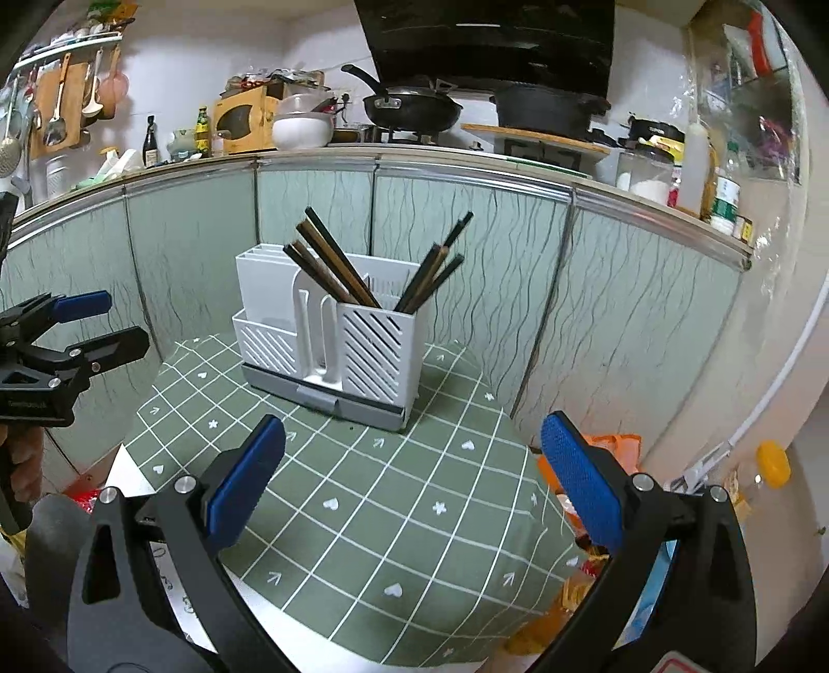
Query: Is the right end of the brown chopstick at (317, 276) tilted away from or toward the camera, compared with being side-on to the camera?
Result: away
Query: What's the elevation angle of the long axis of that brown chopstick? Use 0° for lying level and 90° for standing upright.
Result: 47°
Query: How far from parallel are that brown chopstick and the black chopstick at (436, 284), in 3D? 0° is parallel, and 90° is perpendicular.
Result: 56°
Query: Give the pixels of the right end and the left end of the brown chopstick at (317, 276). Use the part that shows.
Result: (352, 305) and (283, 246)
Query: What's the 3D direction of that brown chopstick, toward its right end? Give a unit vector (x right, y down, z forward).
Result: x=0.50, y=0.47, z=0.73
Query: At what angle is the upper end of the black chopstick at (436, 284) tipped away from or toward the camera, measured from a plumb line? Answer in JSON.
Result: {"direction": "toward", "degrees": 27}
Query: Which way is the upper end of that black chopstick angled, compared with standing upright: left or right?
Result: right
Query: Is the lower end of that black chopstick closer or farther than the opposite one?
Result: farther
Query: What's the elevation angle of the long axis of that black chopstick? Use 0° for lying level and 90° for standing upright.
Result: 55°
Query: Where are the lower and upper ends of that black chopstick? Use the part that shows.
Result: (409, 314) and (462, 255)
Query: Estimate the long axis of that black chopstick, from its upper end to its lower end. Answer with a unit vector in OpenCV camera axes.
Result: x=-0.43, y=0.41, z=0.80
